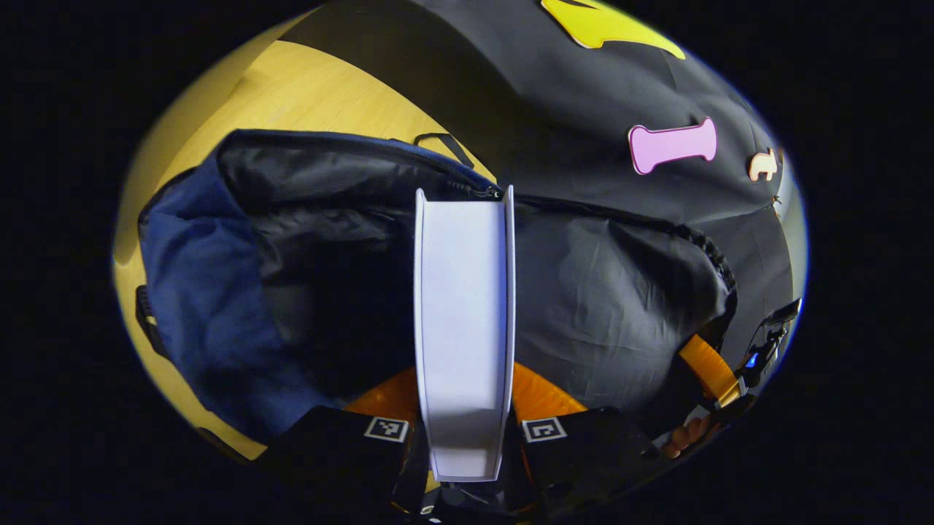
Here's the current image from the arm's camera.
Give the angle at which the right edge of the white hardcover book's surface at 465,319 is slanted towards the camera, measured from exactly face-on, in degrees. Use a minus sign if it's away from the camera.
0

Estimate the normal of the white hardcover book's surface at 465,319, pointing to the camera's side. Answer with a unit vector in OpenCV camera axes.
x=0.01, y=-0.14, z=-0.99

